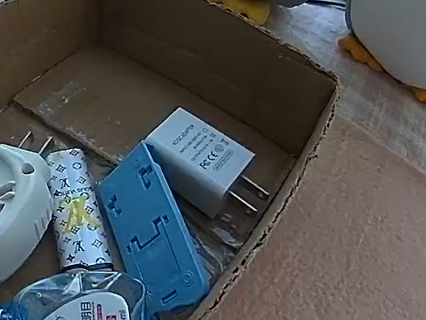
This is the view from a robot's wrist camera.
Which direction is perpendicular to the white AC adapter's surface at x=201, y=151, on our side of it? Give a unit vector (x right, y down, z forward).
x=0.24, y=-0.63, z=-0.74

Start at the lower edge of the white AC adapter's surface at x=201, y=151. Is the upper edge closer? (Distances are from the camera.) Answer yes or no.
no

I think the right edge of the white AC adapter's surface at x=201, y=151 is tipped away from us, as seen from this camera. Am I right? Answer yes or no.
yes

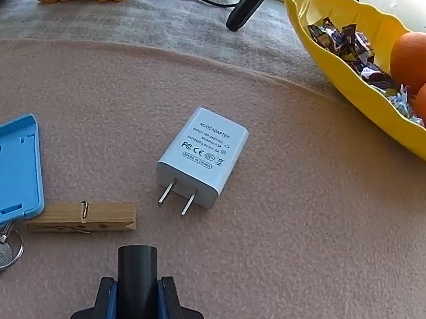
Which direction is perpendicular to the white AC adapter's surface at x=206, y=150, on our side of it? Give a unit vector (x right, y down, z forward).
x=0.21, y=-0.56, z=-0.80

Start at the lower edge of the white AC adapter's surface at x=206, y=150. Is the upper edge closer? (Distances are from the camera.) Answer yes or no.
no

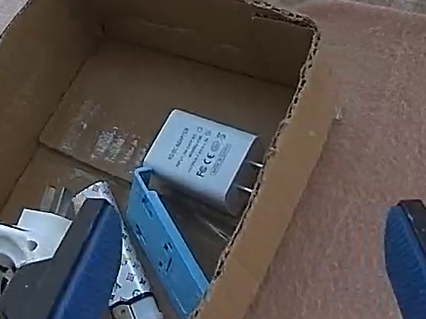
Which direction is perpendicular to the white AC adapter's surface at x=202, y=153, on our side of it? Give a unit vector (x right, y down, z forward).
x=-0.31, y=-0.41, z=-0.86

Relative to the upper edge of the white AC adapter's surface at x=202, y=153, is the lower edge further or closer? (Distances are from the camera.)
closer

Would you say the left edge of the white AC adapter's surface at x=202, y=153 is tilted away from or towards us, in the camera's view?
away from us

